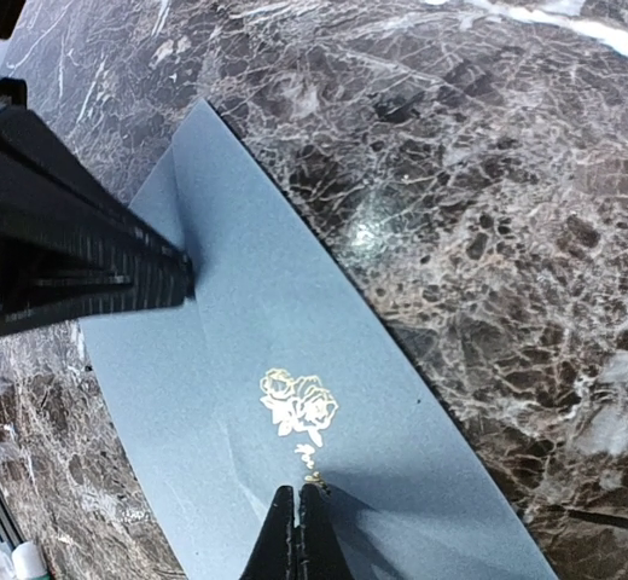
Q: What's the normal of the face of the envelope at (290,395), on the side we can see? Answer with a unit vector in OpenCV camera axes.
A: [-0.53, -0.08, -0.84]
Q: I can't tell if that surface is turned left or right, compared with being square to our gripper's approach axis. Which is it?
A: left
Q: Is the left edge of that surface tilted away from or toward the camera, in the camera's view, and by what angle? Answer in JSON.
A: {"direction": "away", "degrees": 36}
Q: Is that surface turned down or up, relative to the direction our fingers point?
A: up
